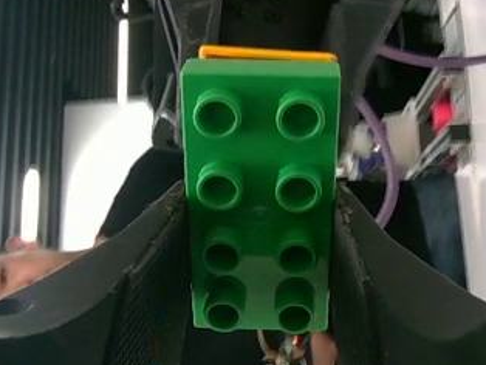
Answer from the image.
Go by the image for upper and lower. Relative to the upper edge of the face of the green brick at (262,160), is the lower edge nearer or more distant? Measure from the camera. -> More distant.
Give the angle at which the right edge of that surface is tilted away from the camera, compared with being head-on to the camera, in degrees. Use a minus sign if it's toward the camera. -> -6
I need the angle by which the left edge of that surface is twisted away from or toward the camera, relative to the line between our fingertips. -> 3 degrees away.
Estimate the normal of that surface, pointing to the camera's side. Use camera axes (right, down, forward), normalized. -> x=-0.12, y=0.44, z=-0.89
